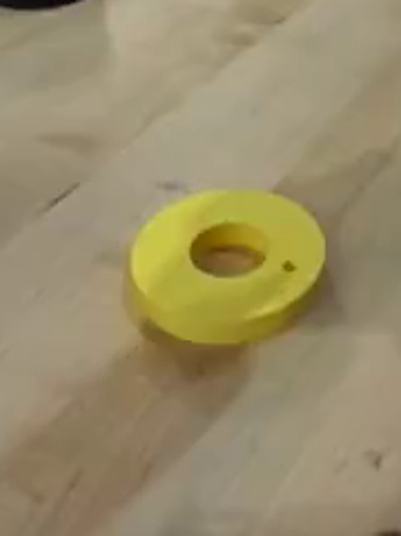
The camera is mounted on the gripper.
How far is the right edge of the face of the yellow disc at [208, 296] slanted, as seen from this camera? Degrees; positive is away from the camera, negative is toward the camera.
-6
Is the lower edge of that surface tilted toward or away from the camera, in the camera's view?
Toward
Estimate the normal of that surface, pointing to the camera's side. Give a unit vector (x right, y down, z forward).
[-0.08, -0.70, -0.71]
